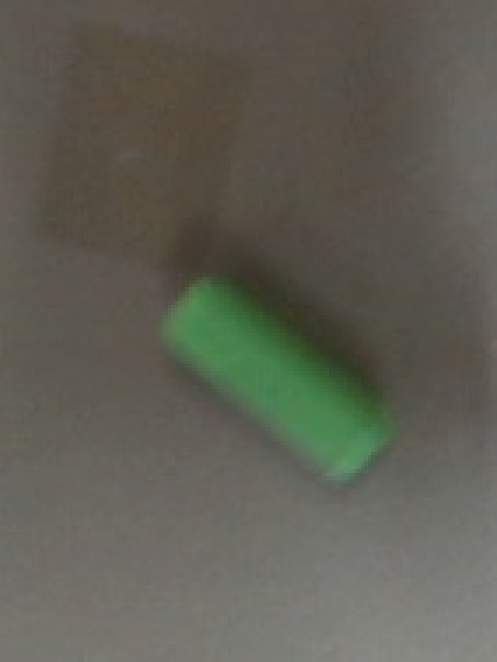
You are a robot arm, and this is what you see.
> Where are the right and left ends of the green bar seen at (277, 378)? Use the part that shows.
(373, 457) and (183, 299)
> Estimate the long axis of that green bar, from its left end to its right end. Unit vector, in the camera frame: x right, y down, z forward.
(0.77, 0.64, 0.06)
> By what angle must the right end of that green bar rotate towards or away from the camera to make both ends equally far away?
turn it towards the camera by 6 degrees
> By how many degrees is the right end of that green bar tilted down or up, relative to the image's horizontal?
down by 40 degrees
